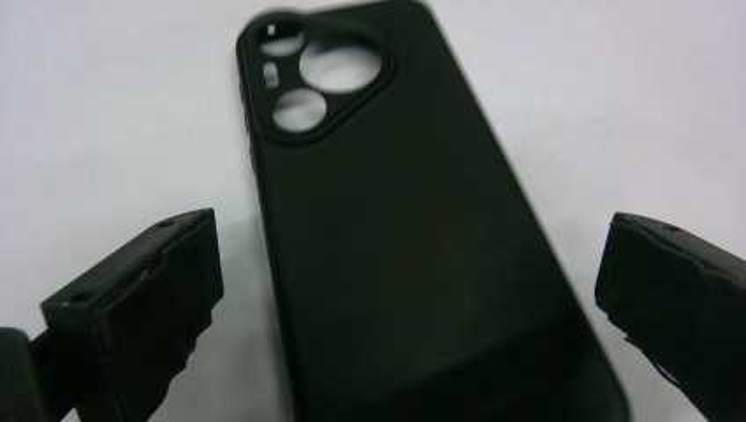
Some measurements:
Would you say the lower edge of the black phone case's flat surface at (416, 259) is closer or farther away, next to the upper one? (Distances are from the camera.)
Closer.
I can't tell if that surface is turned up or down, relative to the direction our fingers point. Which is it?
Up.
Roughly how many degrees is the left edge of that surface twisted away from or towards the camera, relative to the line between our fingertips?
0°.
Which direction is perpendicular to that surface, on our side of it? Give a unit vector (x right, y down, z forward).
[0.00, -0.37, -0.93]
